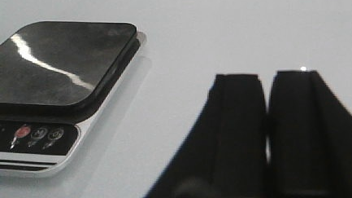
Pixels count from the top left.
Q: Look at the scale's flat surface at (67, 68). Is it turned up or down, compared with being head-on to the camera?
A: up
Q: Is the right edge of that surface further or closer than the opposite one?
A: closer
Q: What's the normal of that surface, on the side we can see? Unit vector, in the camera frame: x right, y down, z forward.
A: x=-0.13, y=-0.76, z=-0.63
